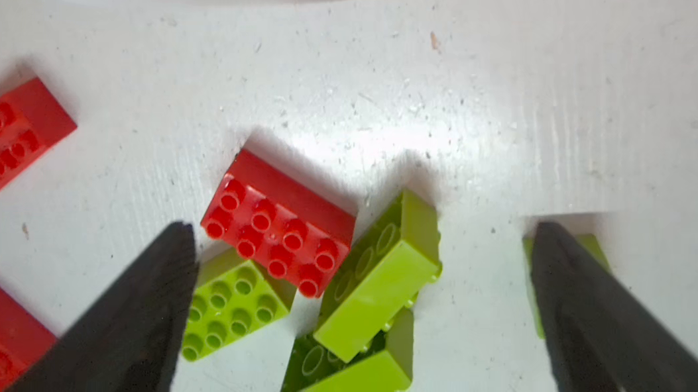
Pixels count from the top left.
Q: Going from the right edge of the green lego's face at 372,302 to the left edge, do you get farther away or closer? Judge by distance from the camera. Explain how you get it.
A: Normal (right, down, forward): (-0.16, 0.58, -0.80)
Result: farther away
